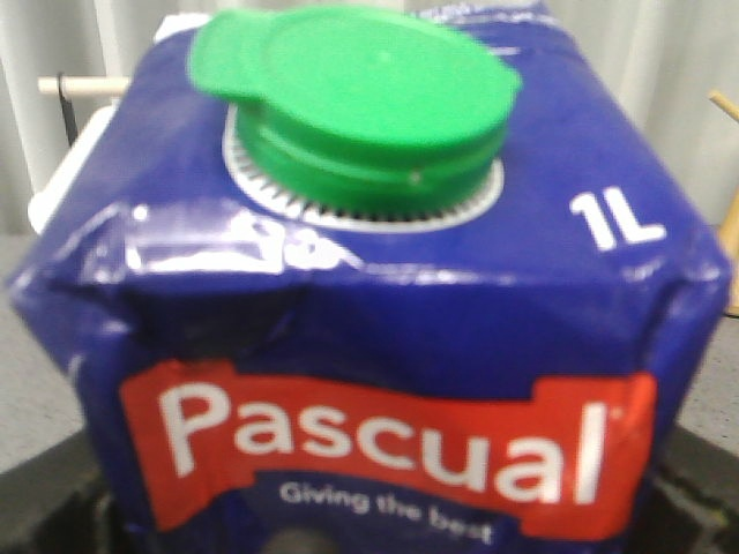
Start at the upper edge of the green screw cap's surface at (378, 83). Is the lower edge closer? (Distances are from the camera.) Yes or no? Yes
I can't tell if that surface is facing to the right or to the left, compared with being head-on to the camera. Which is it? Right
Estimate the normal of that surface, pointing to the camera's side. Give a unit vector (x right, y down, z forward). [0.08, -0.63, -0.77]
